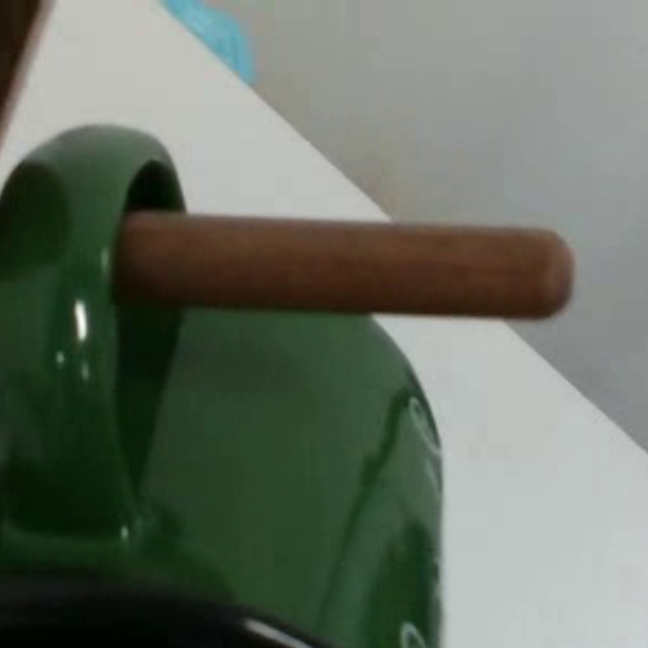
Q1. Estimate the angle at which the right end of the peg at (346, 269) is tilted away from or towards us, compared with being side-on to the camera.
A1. towards by 4°

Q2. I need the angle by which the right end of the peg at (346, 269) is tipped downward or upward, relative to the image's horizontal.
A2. down by 2°

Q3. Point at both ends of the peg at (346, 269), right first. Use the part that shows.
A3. (574, 277) and (118, 259)

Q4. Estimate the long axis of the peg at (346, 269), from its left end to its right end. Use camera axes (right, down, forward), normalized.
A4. (1.00, 0.04, -0.08)

